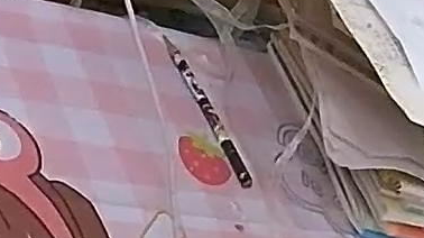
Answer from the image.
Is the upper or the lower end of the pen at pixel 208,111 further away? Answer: The upper end.
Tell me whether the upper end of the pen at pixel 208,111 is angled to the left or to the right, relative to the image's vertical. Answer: To the left.
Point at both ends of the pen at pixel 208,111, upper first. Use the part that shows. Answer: 163,37 and 249,188
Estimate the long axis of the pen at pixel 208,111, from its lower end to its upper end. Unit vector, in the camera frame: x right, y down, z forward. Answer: [-0.44, -0.70, 0.56]
